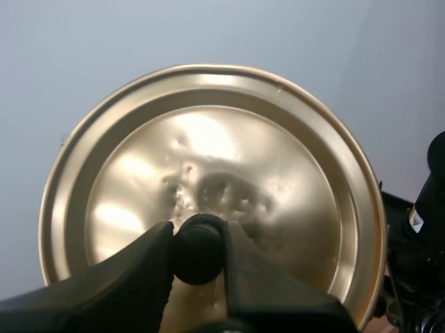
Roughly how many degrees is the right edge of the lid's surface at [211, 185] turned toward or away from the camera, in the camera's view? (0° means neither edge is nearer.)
Toward by 8°.
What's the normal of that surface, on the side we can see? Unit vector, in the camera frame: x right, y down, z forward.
(-0.10, -0.01, -1.00)
